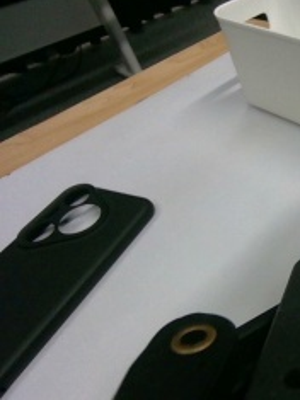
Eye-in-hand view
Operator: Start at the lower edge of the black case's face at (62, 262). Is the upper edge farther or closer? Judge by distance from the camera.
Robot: Farther.
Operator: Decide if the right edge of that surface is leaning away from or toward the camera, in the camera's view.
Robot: Toward the camera.
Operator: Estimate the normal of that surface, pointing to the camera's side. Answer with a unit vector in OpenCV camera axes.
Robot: x=-0.36, y=-0.66, z=-0.65
